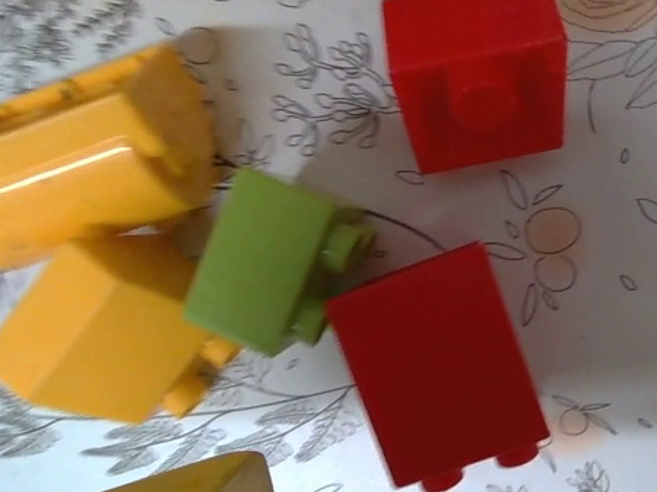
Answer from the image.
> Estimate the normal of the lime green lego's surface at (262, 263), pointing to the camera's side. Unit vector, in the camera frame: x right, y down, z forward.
(-0.25, 0.04, -0.97)
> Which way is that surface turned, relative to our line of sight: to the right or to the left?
Left.
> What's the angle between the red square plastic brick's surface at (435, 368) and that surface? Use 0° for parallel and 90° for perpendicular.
2 degrees.
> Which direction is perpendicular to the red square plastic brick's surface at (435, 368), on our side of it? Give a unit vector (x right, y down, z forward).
(-0.22, 0.02, -0.98)
